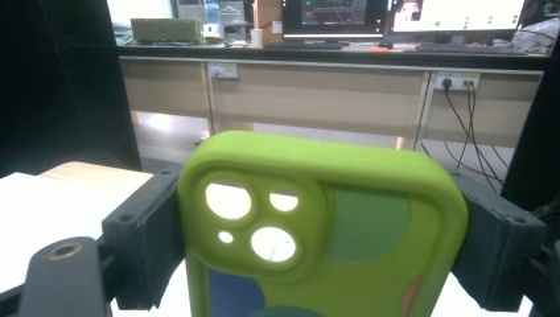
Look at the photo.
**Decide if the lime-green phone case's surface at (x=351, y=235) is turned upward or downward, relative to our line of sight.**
Downward

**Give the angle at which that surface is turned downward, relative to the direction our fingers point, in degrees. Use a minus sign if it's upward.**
1

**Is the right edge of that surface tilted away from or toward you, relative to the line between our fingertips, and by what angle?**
Toward me by 7°

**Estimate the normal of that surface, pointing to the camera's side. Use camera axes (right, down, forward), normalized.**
[-0.11, 0.32, -0.94]

